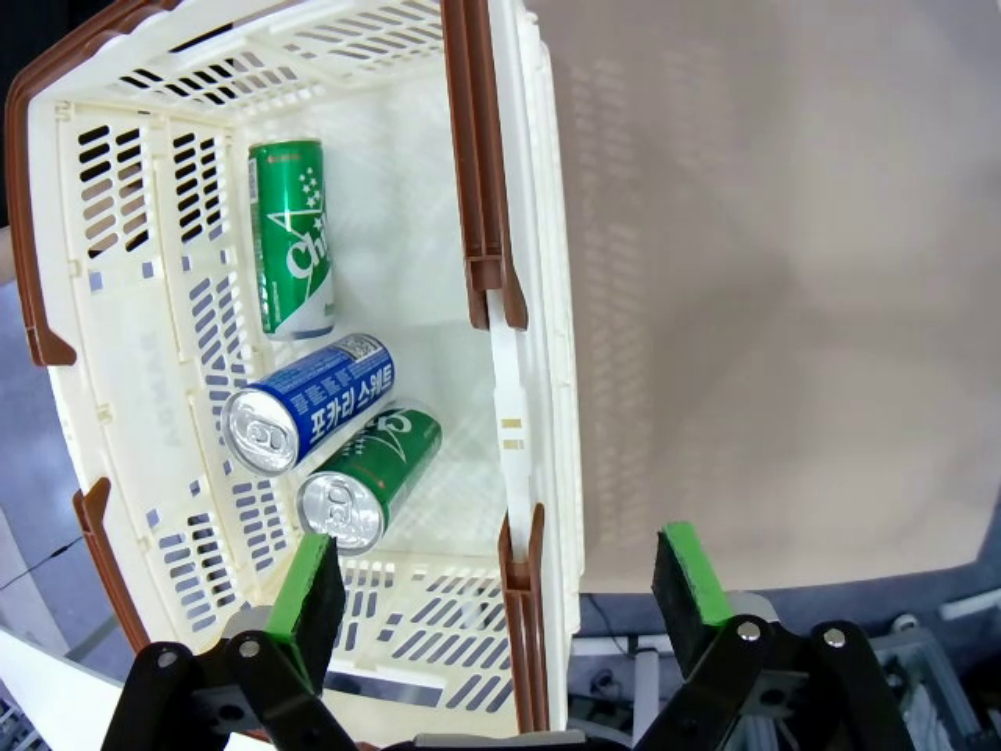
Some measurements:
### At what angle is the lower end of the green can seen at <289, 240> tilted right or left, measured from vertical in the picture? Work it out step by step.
Ends: lower <300, 338>; upper <281, 141>
Result: 6° right

